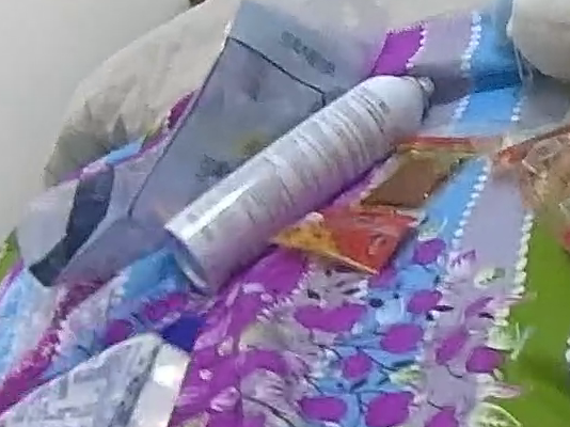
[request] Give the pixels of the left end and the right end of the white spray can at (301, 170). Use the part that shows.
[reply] (179, 266) and (428, 83)
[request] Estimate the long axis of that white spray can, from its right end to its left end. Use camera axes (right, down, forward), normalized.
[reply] (-0.75, 0.56, -0.36)
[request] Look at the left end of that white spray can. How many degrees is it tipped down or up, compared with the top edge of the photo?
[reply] Down by 36°.
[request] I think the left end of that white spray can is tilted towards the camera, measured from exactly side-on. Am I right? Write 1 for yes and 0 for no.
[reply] 1
